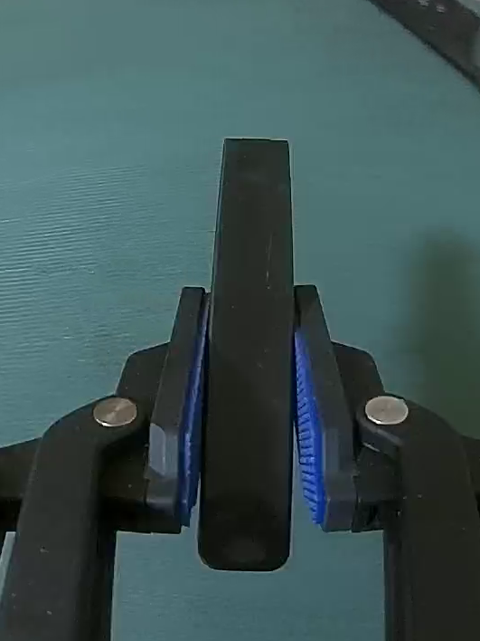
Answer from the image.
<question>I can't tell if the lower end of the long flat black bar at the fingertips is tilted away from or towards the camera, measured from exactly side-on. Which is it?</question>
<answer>Towards.</answer>
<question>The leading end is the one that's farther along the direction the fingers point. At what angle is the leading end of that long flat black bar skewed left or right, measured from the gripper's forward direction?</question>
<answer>2° right.</answer>
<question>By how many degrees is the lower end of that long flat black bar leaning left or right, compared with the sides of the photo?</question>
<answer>1° left.</answer>
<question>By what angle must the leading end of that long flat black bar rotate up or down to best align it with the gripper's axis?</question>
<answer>Turn it 34° down.</answer>
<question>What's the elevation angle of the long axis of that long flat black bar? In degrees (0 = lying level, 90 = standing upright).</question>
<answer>7°.</answer>
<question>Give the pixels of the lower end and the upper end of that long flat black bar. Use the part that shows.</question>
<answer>(244,571) and (254,139)</answer>
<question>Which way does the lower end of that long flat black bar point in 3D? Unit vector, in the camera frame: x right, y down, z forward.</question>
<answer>x=-0.03, y=0.91, z=-0.41</answer>
